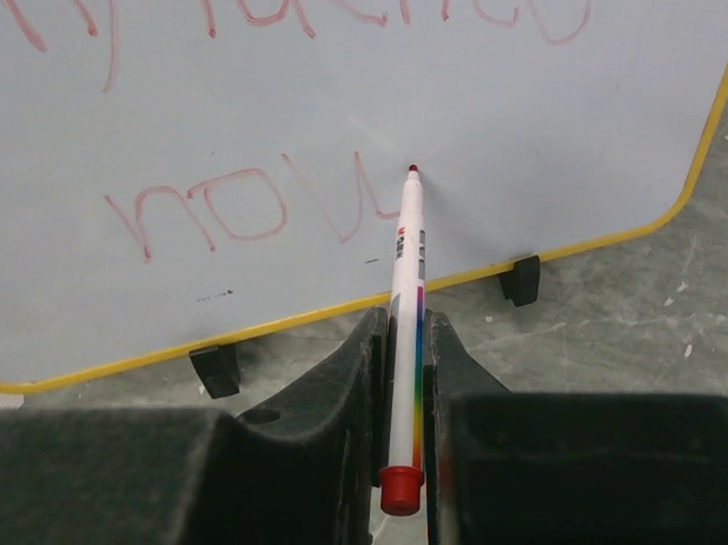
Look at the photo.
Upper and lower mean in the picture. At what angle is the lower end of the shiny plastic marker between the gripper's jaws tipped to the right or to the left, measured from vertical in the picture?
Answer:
left by 1°
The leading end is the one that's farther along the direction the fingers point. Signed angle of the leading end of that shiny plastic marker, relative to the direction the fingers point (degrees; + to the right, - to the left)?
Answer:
-1
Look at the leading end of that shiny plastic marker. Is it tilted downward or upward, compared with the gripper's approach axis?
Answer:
down
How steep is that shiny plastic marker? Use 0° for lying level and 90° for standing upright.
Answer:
40°
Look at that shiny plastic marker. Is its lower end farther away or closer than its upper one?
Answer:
closer
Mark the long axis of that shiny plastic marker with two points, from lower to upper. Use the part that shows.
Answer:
(403, 516) and (412, 165)
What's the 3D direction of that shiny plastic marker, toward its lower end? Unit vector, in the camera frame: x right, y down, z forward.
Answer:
[-0.08, 0.63, -0.78]
